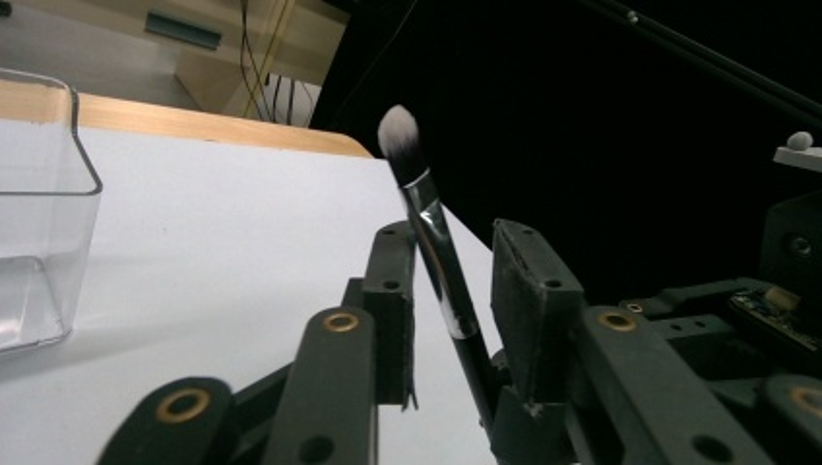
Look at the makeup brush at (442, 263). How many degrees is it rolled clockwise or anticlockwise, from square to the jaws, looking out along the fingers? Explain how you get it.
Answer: Ends: lower (498, 430); upper (389, 107)
Axis, upper to lower (right, down, forward): [0.31, 0.87, 0.37]
Fingers: [0.00, -0.30, 0.95]
Result: 18° anticlockwise
